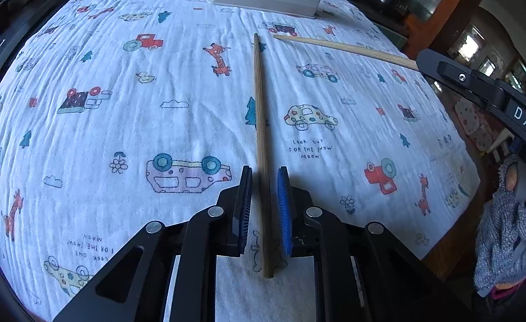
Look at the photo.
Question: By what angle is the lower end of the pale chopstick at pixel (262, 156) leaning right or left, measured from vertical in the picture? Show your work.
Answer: Ends: lower (268, 278); upper (257, 33)
Result: Right by 3 degrees.

